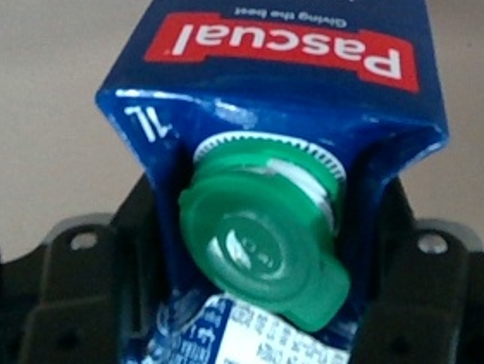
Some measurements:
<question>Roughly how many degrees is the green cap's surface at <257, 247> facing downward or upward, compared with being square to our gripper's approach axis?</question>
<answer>9° down.</answer>
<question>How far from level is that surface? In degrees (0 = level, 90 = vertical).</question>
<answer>13°.</answer>
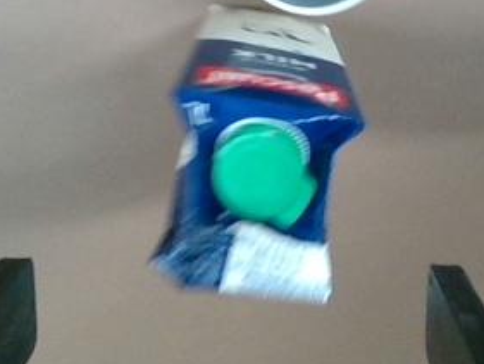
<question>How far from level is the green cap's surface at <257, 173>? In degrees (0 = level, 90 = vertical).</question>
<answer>11°.</answer>
